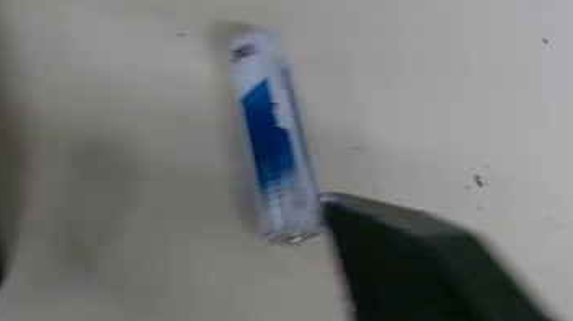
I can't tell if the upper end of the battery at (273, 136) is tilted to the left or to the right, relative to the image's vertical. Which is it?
left

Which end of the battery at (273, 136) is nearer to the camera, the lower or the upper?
lower

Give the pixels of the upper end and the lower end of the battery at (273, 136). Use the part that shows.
(249, 30) and (296, 242)

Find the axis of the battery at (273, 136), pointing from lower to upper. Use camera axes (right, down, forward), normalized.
[-0.20, -0.90, 0.40]

